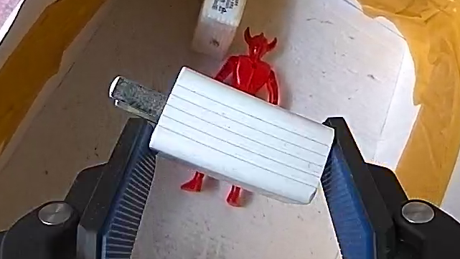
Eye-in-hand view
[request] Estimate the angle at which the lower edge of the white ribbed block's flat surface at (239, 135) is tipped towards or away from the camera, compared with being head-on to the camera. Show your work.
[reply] Normal (right, down, forward): x=0.11, y=-0.05, z=-0.99
Result: towards the camera by 2°
